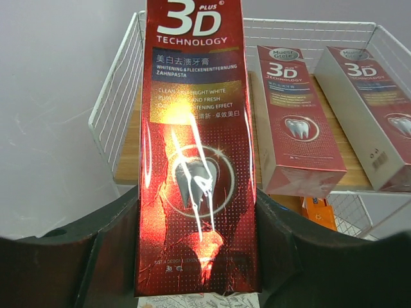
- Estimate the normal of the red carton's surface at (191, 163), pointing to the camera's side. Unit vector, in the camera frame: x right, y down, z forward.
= [0.04, -0.31, -0.95]
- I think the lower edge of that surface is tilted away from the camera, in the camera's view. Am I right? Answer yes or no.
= no
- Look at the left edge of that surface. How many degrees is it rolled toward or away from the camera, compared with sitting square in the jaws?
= toward by 1°
